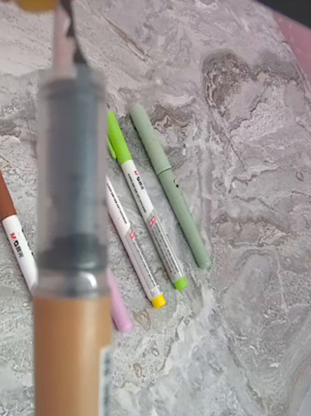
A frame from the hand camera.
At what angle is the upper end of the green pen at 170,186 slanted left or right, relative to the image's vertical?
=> Left by 24°
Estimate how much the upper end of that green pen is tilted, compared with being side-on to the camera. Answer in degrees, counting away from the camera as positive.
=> 8
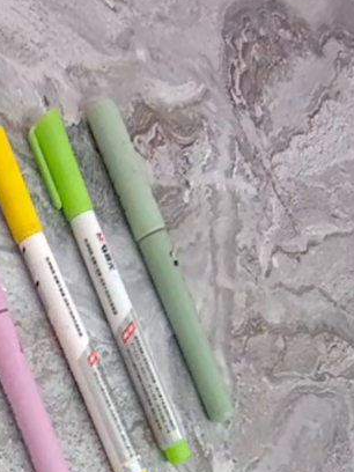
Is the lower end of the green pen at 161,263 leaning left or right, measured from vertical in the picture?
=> Right
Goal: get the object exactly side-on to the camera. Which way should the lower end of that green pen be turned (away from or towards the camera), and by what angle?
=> Turn it away from the camera by 6°
